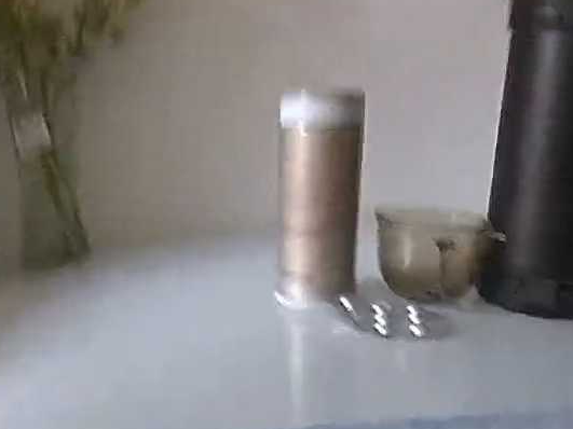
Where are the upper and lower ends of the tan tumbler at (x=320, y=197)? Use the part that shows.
(x=327, y=89) and (x=314, y=306)
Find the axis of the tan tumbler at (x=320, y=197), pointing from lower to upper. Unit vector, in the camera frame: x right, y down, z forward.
[0.01, -0.99, -0.16]
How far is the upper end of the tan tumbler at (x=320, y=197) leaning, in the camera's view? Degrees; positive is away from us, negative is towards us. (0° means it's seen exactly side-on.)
-8
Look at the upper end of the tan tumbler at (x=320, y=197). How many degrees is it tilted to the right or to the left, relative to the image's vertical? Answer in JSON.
{"direction": "right", "degrees": 4}
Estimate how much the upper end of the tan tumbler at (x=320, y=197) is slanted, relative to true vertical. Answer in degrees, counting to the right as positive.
1
